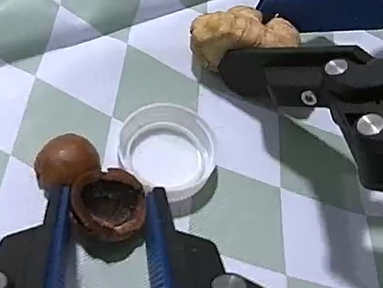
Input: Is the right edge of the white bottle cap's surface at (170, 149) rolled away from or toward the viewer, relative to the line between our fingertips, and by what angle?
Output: 1° away
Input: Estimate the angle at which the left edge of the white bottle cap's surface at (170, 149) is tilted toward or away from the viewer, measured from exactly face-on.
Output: 10° toward
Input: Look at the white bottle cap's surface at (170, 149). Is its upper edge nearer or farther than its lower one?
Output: Farther
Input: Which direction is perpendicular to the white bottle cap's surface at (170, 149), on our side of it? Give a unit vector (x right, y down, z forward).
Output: (0.20, -0.46, -0.87)
